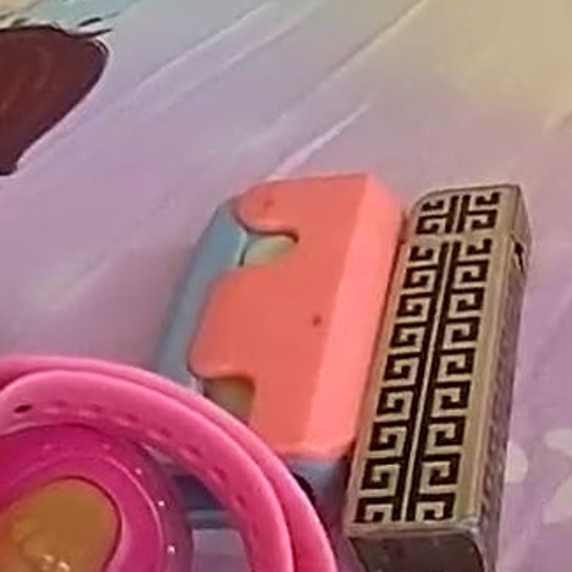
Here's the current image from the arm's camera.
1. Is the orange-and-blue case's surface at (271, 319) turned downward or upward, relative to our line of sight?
Up
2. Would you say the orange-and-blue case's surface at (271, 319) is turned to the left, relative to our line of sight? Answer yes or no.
Yes
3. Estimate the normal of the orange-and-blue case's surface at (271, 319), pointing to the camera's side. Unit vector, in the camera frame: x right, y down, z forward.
[-0.31, -0.73, -0.61]
